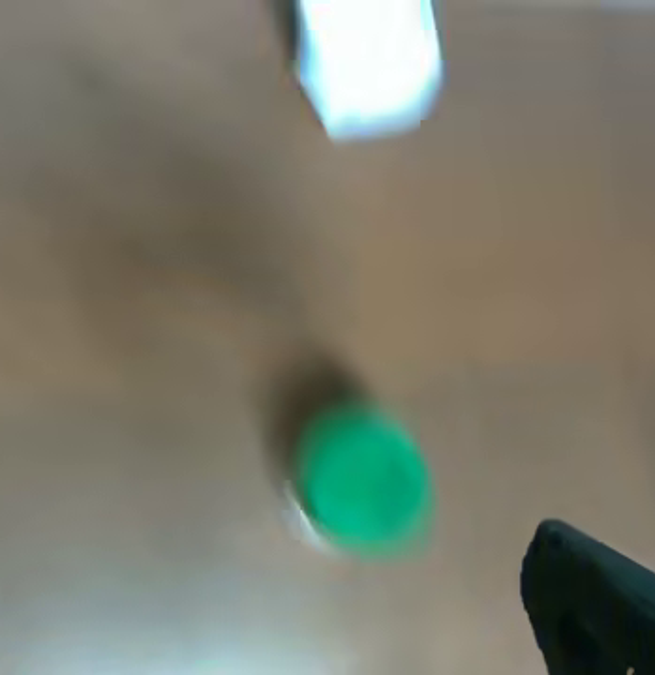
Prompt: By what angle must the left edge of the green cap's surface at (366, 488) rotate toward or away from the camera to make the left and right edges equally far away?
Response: turn it 18° away from the camera

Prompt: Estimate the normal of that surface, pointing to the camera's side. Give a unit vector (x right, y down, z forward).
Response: (0.24, -0.33, -0.91)

